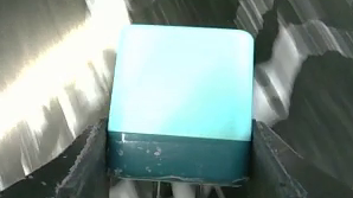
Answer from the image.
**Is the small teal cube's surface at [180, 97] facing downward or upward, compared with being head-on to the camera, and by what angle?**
7° up

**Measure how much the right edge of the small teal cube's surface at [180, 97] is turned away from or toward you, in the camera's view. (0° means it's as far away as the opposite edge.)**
3° toward

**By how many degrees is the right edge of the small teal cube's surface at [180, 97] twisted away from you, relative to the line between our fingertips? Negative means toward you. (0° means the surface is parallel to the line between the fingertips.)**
-2

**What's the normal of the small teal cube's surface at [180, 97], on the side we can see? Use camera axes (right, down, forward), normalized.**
[-0.06, -0.13, -0.99]

